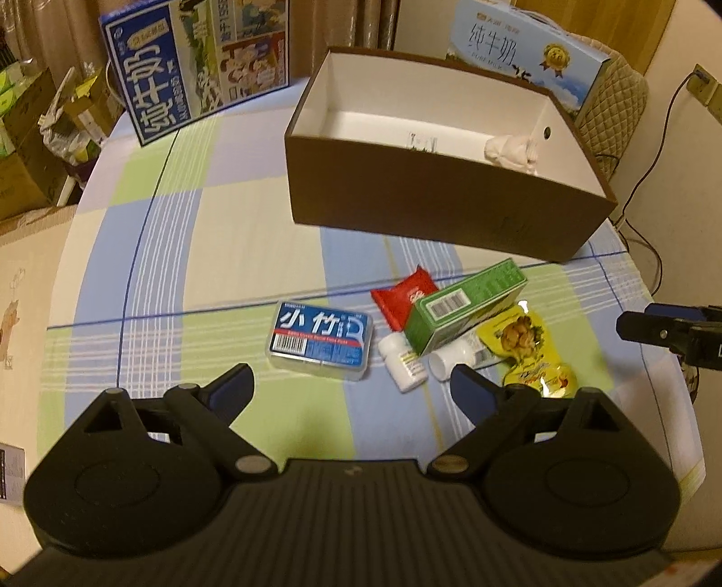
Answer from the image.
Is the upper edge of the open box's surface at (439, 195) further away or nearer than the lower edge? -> nearer
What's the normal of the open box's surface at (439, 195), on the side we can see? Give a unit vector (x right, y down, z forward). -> [-0.09, 0.88, -0.47]
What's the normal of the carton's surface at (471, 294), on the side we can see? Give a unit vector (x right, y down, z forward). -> [0.08, -0.49, -0.87]
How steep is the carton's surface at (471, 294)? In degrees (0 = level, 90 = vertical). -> 1°
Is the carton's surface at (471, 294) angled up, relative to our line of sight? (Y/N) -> Y
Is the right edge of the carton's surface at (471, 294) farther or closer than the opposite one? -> farther
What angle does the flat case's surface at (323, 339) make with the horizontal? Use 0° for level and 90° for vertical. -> 2°
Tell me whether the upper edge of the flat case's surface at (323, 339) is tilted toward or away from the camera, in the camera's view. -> away
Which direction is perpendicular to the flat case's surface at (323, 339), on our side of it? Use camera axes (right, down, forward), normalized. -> [0.08, -0.49, -0.87]
